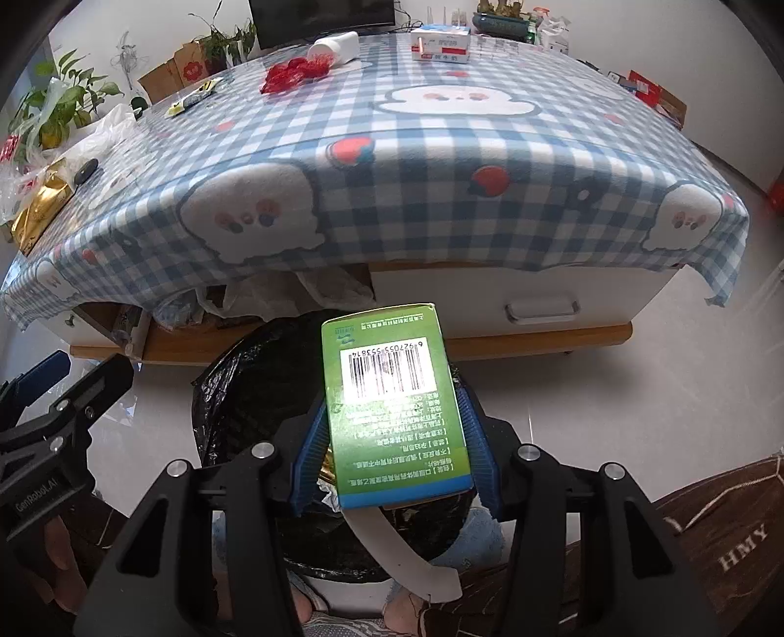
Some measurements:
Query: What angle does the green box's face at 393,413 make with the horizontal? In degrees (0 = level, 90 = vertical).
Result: 2 degrees
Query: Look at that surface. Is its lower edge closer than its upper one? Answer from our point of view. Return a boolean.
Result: true
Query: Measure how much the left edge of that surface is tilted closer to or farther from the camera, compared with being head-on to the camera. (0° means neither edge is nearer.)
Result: 2 degrees farther from the camera
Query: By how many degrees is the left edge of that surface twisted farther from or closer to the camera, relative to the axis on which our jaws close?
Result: 1 degree farther from the camera
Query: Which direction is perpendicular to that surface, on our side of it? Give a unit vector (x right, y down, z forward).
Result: x=-0.04, y=-0.46, z=-0.89
